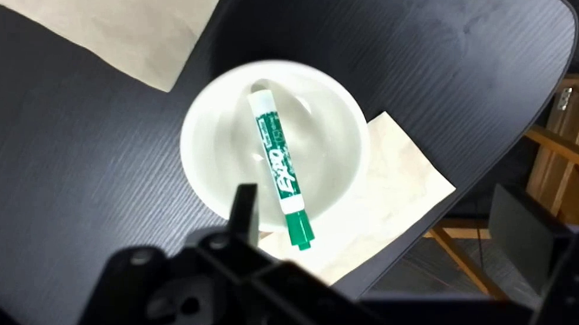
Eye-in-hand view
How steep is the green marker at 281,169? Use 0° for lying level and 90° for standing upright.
21°
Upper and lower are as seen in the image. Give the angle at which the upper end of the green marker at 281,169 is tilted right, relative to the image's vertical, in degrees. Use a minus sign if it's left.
-17
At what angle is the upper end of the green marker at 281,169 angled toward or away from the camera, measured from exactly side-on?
7° toward the camera
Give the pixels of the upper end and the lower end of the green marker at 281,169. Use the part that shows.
257,89 and 306,249
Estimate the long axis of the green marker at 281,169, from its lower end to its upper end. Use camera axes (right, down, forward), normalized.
x=-0.28, y=-0.95, z=-0.11
